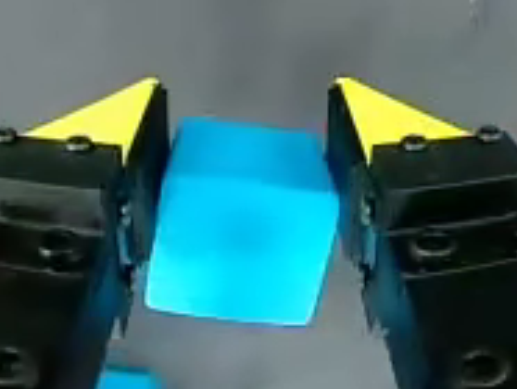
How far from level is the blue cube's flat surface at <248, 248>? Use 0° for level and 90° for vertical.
7°
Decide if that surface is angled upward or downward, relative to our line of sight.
downward
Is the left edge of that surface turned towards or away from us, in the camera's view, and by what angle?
towards us by 2°
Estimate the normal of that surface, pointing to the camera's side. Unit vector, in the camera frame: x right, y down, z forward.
x=0.05, y=0.40, z=-0.92
